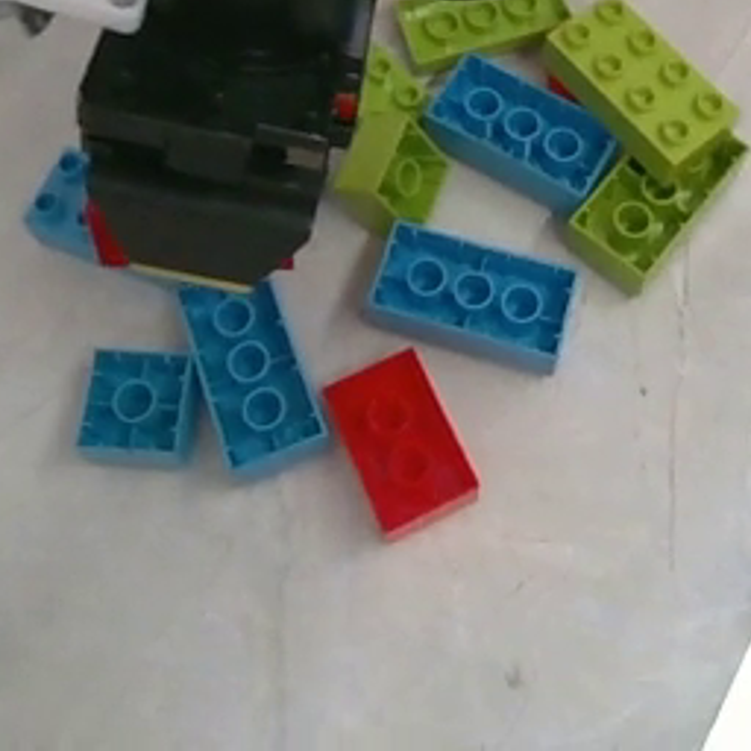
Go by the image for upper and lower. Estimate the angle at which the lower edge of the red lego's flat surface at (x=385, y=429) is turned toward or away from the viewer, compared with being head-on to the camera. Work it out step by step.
Normal (right, down, forward): x=-0.04, y=-0.29, z=-0.96
Result: Toward by 14 degrees.

